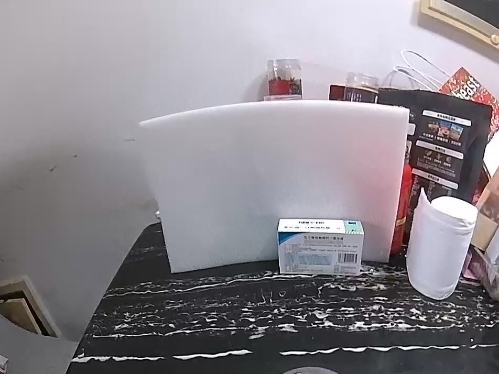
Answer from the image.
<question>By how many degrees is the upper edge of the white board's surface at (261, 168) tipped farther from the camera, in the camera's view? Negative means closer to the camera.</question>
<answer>-19</answer>
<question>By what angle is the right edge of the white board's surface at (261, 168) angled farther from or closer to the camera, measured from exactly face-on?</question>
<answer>3 degrees closer</answer>
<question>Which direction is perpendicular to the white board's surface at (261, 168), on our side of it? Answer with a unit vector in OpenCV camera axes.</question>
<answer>x=-0.08, y=0.38, z=-0.92</answer>
